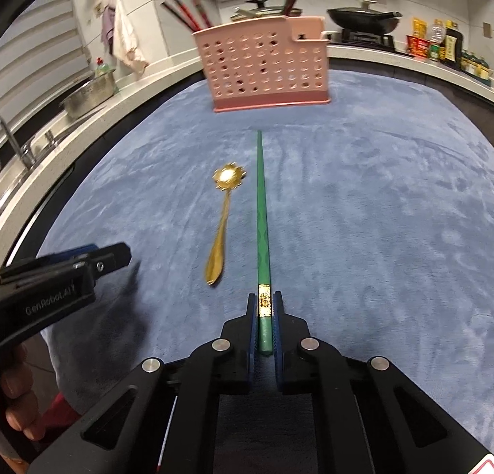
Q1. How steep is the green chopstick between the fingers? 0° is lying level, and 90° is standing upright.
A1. 2 deg

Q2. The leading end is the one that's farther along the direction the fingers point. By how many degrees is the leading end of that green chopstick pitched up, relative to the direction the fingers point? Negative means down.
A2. 38

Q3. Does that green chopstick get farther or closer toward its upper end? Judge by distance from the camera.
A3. farther

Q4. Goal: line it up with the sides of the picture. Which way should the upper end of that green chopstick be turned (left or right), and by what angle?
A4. turn it 2 deg right

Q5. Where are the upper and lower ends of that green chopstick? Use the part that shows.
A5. (259, 130) and (266, 355)

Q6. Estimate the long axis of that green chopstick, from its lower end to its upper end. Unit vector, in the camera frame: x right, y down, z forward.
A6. x=0.02, y=-0.78, z=0.63

